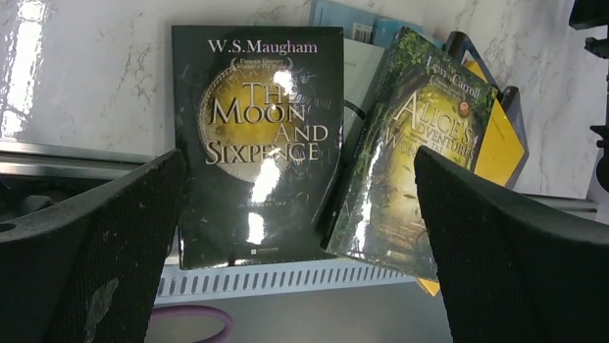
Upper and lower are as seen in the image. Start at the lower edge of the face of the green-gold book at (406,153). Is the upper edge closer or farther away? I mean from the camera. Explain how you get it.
Normal (right, down, forward): x=0.47, y=0.16, z=-0.87
Result: closer
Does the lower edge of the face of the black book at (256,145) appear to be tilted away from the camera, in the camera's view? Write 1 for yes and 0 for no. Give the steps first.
Normal (right, down, forward): x=0.19, y=0.22, z=-0.96
Result: 1
